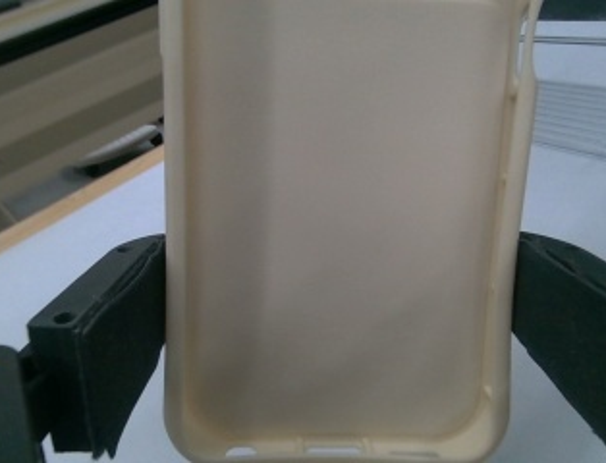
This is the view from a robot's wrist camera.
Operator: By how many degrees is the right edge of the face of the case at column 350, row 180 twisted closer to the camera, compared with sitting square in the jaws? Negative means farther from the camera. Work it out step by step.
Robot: Normal (right, down, forward): [0.01, 0.09, -1.00]
Line between the fingertips: [1.00, 0.00, 0.02]
Result: 0
